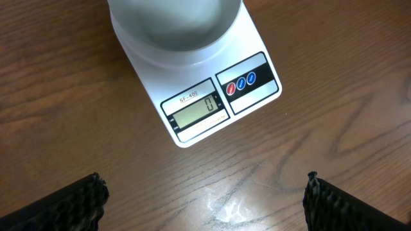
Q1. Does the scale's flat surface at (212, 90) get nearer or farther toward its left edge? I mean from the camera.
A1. nearer

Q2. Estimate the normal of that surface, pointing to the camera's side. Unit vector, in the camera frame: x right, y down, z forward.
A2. (0.18, 0.08, -0.98)

